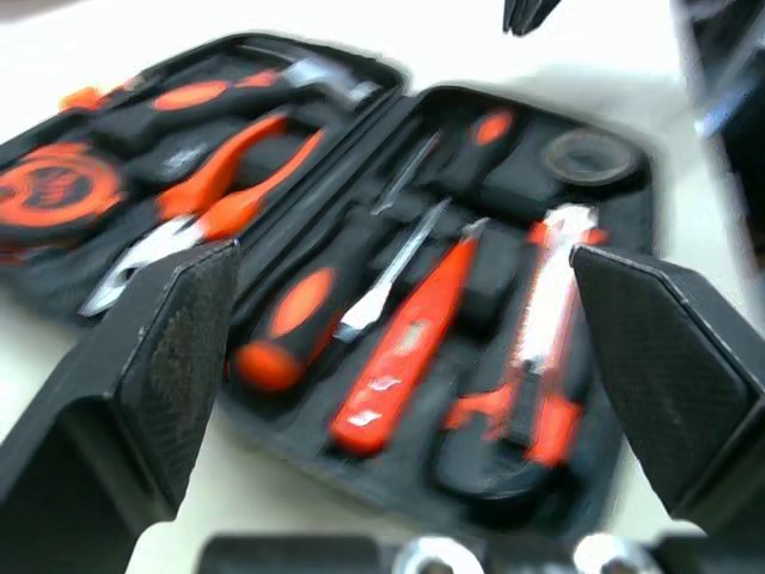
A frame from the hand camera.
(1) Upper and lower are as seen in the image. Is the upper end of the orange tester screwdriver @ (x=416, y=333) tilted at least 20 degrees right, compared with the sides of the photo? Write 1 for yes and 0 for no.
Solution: 1
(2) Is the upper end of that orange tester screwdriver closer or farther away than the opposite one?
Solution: Farther away.
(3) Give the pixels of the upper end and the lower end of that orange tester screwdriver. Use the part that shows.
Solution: (x=483, y=218) and (x=346, y=451)
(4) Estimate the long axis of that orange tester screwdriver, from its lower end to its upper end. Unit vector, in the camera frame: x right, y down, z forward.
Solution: x=0.47, y=-0.67, z=0.58
